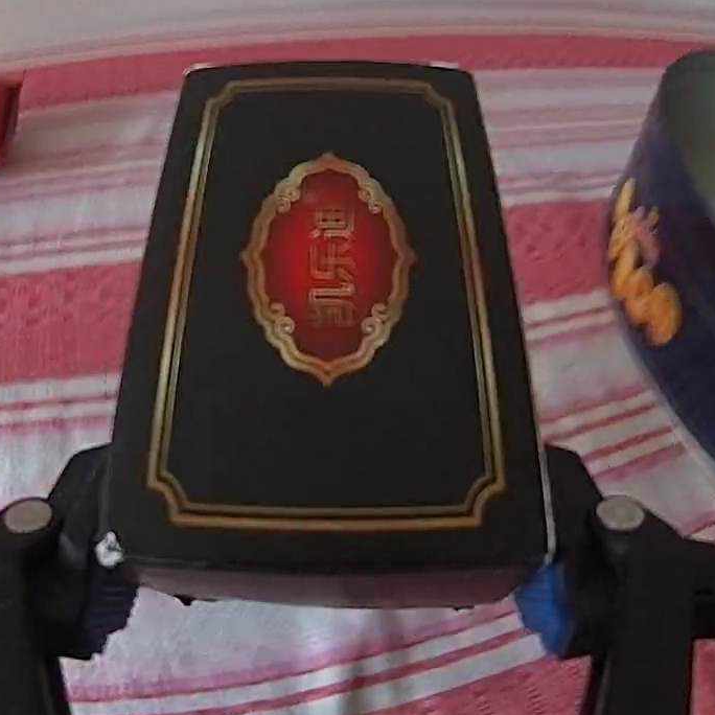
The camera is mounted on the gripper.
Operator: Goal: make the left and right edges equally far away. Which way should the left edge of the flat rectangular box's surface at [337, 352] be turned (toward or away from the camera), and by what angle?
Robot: Turn it away from the camera by 1 degree
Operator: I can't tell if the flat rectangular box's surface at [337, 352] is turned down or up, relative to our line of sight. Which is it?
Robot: Up
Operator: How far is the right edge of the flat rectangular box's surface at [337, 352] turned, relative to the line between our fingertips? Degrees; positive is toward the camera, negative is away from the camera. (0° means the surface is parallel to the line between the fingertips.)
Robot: 1
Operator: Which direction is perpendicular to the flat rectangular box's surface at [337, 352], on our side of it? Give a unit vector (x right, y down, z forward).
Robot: (0.05, -0.37, -0.93)
